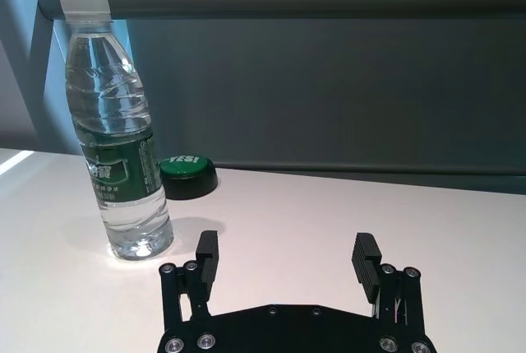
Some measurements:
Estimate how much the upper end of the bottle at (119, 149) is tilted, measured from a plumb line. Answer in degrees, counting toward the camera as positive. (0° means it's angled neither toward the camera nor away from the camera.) -3
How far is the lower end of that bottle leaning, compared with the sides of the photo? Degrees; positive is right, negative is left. 13
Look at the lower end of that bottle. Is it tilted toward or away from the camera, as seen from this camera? away from the camera
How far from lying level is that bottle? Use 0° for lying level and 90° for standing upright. 87°
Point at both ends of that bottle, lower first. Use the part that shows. (144, 258) and (90, 22)
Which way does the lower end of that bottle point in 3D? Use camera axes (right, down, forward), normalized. x=0.01, y=0.92, z=0.40
